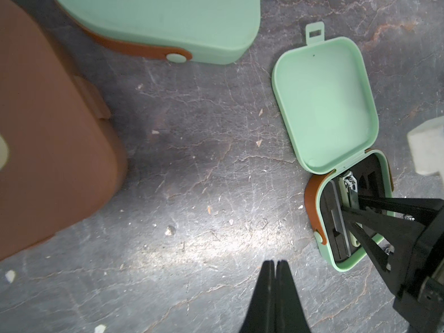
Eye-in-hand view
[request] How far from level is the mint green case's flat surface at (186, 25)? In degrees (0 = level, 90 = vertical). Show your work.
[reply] Normal (right, down, forward): (0.19, 0.12, -0.97)
Up: (0.19, 0.12, -0.97)
Result: 0°
